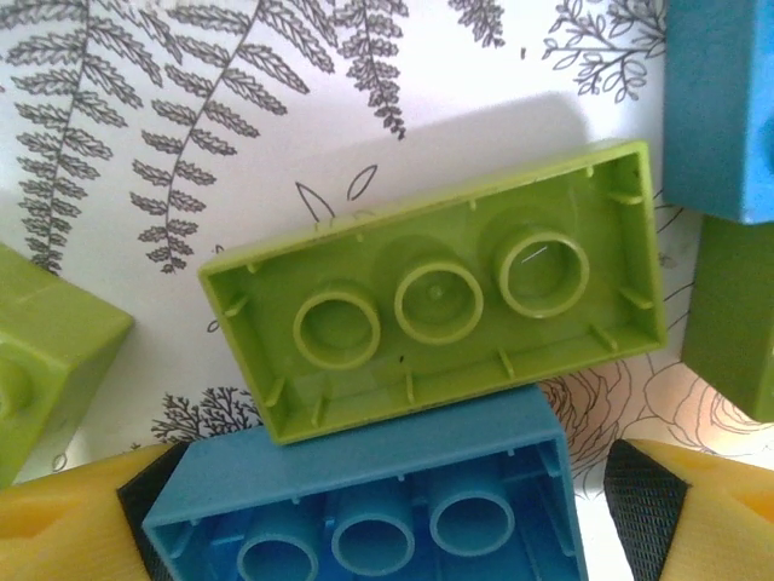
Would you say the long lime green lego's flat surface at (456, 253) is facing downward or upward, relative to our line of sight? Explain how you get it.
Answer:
Normal (right, down, forward): (0.00, 0.32, -0.95)
Result: down
